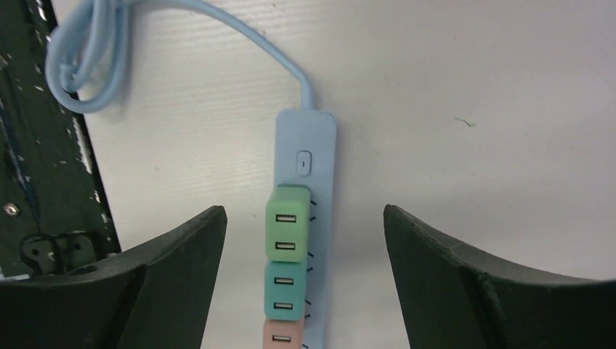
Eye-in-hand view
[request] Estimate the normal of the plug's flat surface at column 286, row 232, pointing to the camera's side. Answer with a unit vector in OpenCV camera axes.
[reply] x=-0.04, y=0.18, z=-0.98
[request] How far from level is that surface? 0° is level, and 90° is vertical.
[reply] 1 deg
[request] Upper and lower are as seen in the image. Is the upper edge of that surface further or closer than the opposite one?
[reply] closer
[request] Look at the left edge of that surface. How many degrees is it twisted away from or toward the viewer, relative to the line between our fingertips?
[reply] 2 deg away
